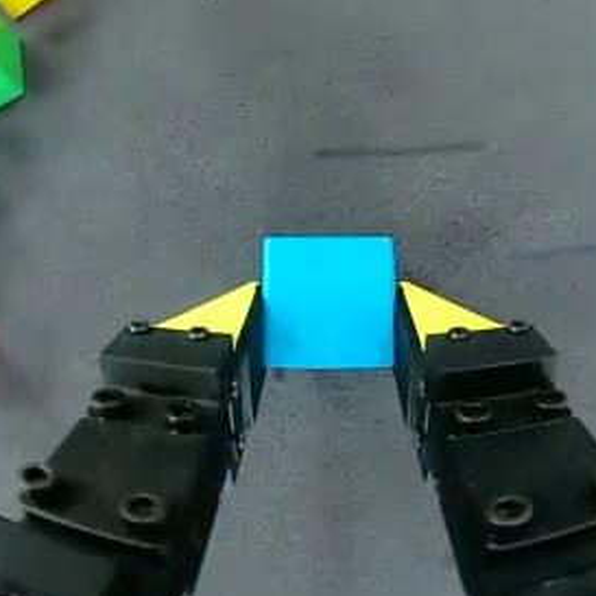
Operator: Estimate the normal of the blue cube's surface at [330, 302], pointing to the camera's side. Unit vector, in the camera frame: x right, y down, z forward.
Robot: x=-0.05, y=-0.06, z=-1.00
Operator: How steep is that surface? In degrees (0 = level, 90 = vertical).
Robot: 3°
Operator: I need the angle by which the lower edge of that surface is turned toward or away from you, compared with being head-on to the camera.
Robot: 3° toward
